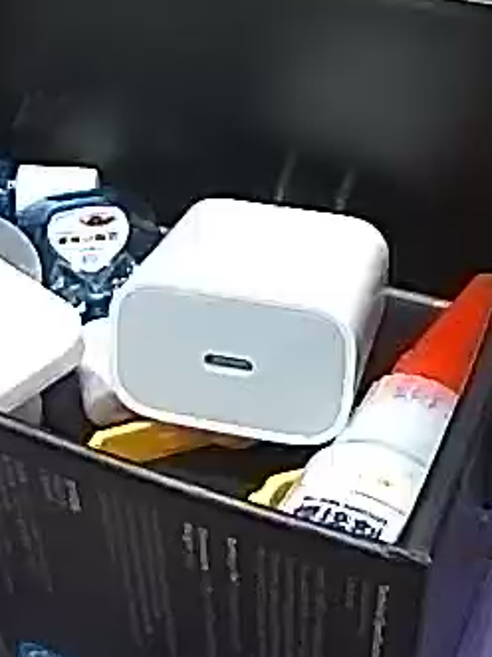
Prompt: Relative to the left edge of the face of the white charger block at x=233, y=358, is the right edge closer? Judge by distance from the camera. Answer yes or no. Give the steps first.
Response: Normal (right, down, forward): (-0.23, 0.32, -0.92)
Result: yes

